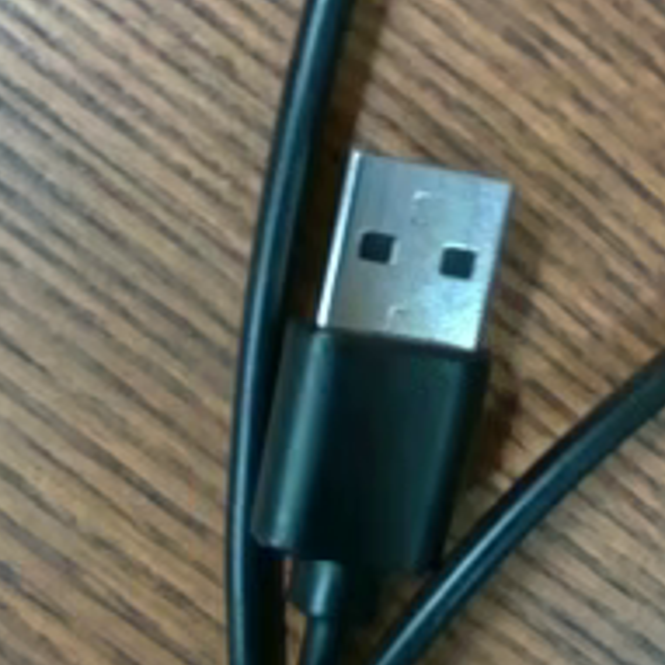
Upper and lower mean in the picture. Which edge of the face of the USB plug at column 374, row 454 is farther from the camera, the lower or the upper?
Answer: lower
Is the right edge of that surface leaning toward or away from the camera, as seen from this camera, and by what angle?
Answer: away by 4 degrees
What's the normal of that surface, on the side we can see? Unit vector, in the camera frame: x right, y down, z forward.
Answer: [0.03, 0.07, -1.00]
